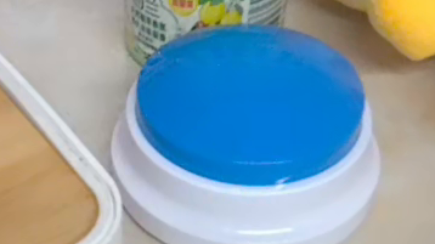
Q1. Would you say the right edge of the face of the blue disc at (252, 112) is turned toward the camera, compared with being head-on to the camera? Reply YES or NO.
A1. NO

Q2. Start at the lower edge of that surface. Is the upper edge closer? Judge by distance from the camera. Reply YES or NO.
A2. NO

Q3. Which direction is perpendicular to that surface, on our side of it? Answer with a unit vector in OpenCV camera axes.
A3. [0.09, -0.73, -0.68]

